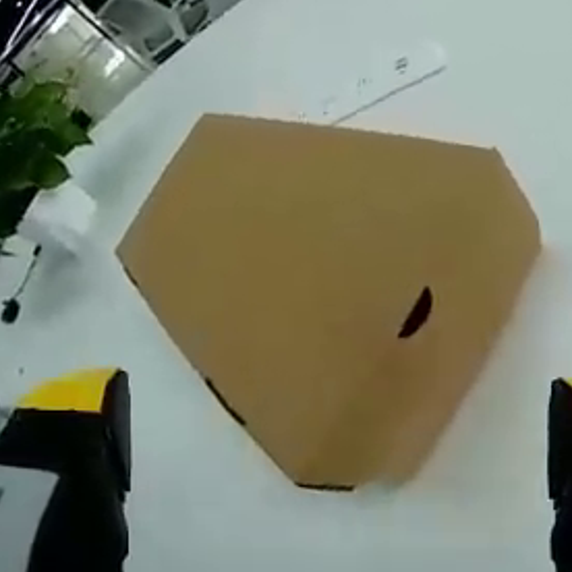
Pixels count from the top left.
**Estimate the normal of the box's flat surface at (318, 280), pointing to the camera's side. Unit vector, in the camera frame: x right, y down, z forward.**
[-0.63, -0.40, -0.66]

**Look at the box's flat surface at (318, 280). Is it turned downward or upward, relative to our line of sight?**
upward

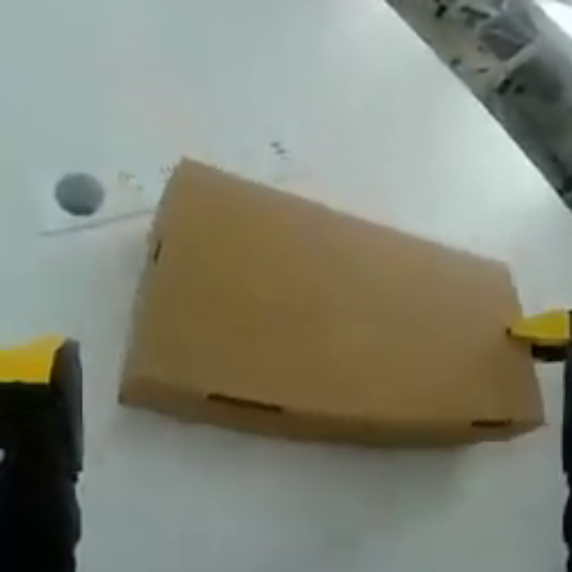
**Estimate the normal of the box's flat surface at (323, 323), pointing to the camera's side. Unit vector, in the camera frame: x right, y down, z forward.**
[0.41, -0.43, -0.81]

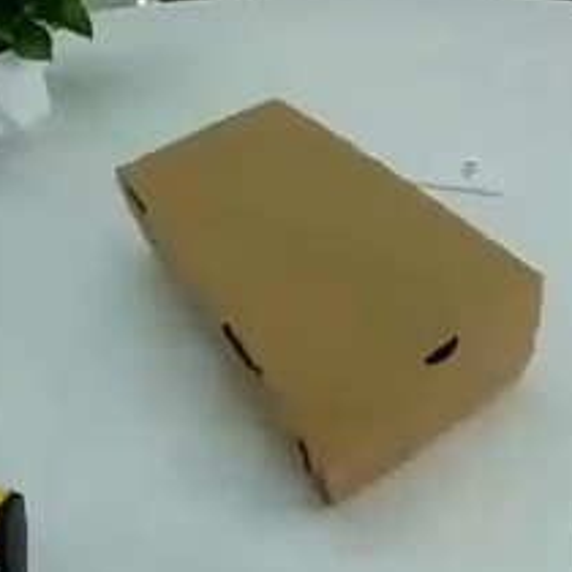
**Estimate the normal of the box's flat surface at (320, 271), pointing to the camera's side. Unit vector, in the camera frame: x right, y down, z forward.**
[-0.16, -0.70, -0.69]

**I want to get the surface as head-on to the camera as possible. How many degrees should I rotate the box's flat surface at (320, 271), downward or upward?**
turn it 46° downward

